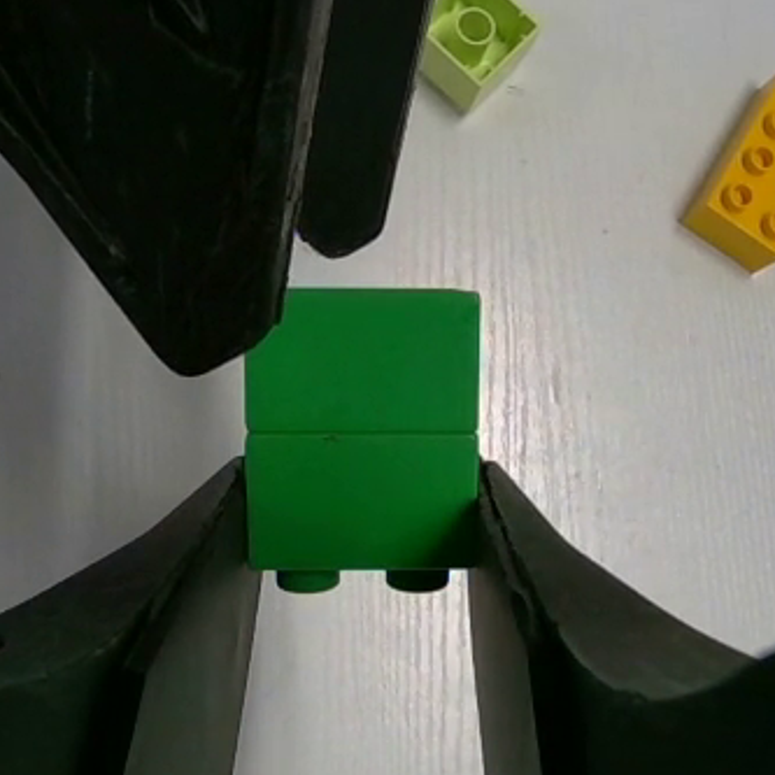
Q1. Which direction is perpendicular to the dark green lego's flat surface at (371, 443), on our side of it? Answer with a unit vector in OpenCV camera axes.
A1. [0.02, 0.09, -1.00]

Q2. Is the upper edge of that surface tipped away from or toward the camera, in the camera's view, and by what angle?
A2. 9° toward the camera

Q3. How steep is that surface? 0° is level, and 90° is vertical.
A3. 16°

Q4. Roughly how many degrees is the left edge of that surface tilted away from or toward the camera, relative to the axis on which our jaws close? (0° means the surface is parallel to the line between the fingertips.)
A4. 2° toward the camera

